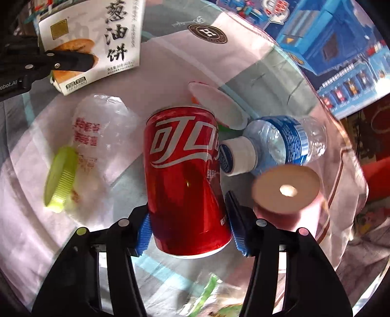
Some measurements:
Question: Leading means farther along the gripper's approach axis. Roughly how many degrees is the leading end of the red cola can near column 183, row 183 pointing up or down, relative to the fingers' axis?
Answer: 65° up

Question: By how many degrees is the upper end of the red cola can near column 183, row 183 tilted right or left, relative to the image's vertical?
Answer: 5° left

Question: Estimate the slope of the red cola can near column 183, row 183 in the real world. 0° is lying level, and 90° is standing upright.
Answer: 3°

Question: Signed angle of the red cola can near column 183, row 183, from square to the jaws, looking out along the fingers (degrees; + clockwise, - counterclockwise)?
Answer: -6

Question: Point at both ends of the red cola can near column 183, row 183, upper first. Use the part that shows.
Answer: column 178, row 106 and column 191, row 258

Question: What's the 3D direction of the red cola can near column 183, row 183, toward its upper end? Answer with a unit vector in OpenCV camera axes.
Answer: x=-0.09, y=-0.98, z=0.16

